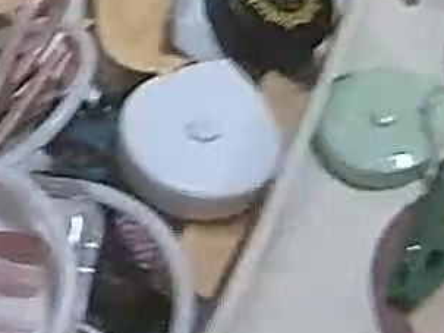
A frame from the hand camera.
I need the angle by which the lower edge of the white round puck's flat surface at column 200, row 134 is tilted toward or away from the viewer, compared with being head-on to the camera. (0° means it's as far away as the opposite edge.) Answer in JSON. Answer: {"direction": "toward", "degrees": 38}
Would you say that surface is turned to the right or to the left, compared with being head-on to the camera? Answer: right
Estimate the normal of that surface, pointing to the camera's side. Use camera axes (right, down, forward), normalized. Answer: x=0.21, y=-0.57, z=-0.79
